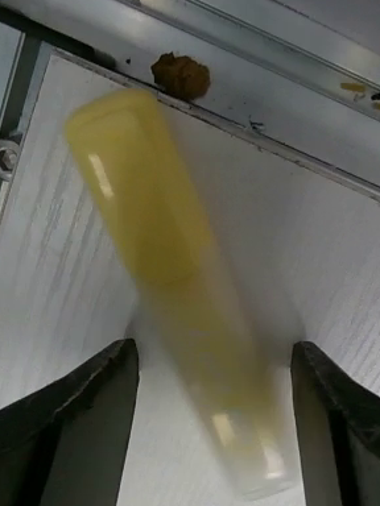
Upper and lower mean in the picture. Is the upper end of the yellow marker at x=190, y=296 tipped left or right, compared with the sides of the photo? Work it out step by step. Ends: upper x=107, y=95; lower x=273, y=492
Result: Left.
